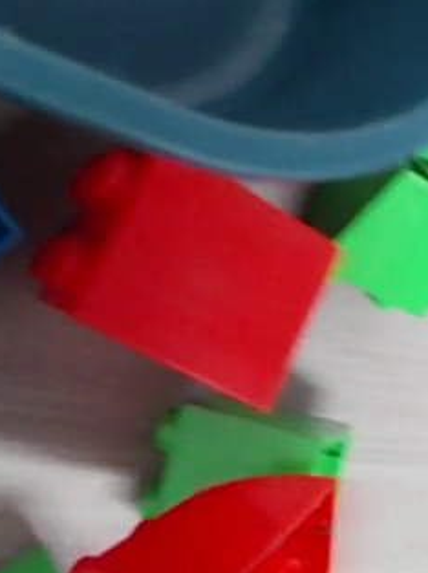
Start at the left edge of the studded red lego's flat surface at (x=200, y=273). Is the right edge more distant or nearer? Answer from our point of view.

more distant

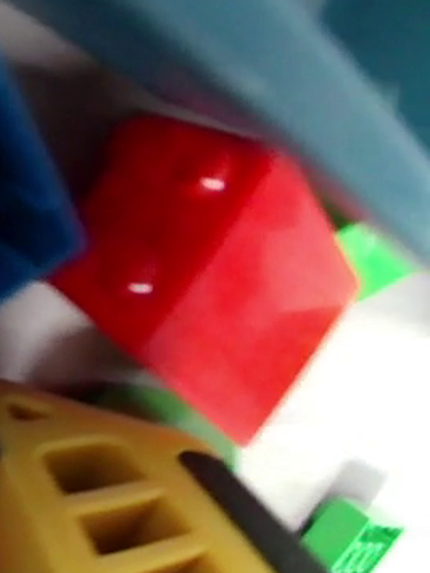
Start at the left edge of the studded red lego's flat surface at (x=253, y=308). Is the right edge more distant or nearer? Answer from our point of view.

more distant

